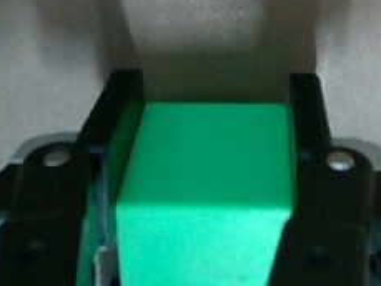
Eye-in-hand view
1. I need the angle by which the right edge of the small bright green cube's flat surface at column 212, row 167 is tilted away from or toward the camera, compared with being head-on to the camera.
0 degrees
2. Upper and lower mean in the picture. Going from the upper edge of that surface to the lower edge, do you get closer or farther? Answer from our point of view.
closer
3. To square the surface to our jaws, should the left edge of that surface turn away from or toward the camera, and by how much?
turn it 3 degrees away from the camera
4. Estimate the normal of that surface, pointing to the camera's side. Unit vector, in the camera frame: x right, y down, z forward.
x=-0.01, y=-0.78, z=-0.63
